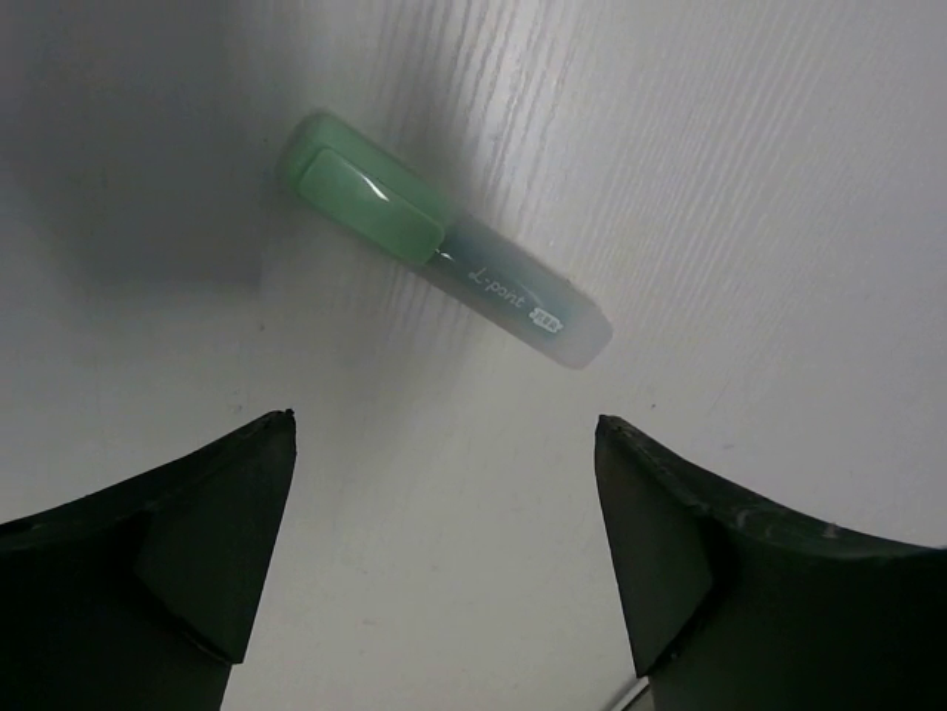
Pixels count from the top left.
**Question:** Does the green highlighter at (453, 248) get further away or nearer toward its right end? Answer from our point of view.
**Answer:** Further away

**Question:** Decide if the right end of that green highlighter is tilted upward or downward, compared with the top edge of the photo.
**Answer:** Down

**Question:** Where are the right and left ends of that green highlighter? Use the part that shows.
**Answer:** (600, 351) and (294, 137)

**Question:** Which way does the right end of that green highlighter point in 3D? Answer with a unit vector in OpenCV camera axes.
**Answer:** (0.74, 0.43, 0.52)

